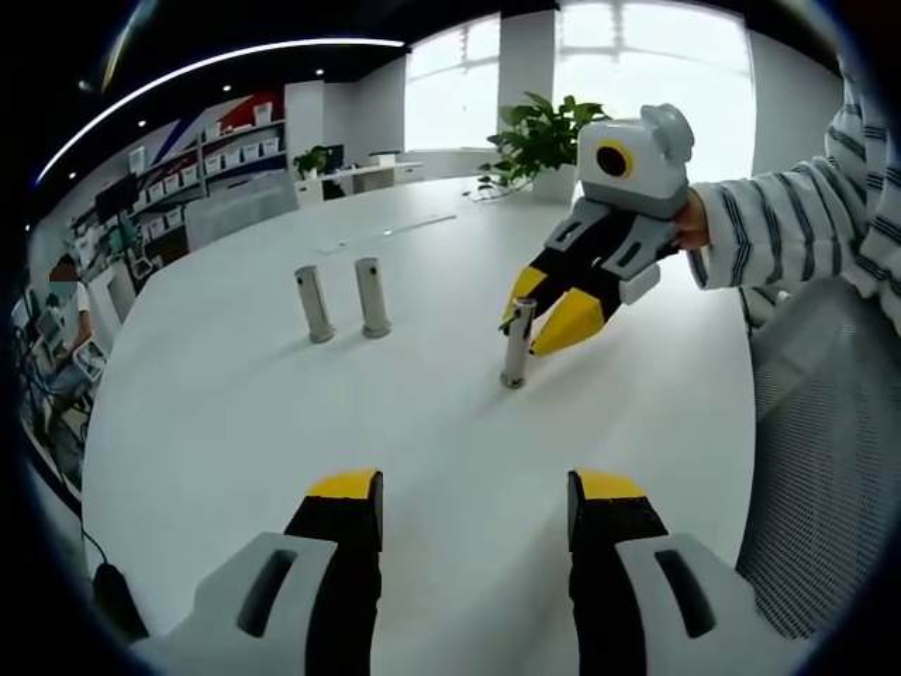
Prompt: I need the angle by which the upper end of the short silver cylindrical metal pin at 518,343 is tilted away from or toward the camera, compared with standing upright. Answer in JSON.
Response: {"direction": "none", "degrees": 0}

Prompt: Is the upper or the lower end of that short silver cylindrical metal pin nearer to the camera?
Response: the upper end

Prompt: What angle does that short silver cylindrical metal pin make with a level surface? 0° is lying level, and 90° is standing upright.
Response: 90 degrees

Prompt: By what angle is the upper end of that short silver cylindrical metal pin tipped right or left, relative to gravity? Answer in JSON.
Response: {"direction": "none", "degrees": 0}

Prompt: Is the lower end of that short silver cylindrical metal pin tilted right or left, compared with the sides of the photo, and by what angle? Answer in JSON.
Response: {"direction": "left", "degrees": 8}

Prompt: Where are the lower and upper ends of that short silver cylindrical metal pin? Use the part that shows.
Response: 511,388 and 524,298

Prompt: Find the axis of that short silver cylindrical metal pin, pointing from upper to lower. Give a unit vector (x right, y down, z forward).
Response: x=0.02, y=0.81, z=0.59

